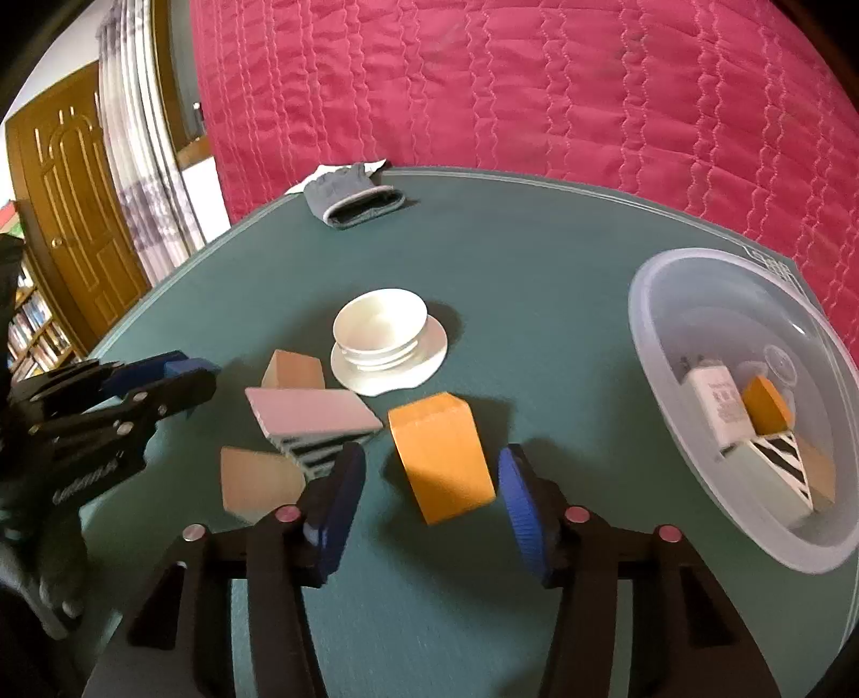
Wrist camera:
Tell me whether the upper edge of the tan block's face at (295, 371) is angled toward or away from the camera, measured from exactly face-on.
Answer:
away
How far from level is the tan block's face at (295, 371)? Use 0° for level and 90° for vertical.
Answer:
53 degrees
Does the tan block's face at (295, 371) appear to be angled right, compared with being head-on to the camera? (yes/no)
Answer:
yes
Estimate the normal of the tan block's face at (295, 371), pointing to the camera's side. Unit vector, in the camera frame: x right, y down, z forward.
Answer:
(0.65, -0.72, -0.25)
